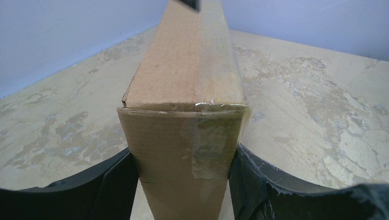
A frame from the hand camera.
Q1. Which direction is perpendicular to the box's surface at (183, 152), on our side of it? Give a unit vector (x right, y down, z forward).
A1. (-0.03, 0.62, -0.78)

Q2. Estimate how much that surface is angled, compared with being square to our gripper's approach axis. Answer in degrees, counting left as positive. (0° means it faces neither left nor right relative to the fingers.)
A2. 1

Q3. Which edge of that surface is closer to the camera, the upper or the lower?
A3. Upper.

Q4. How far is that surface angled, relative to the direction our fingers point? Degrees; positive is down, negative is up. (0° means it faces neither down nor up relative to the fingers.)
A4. -9

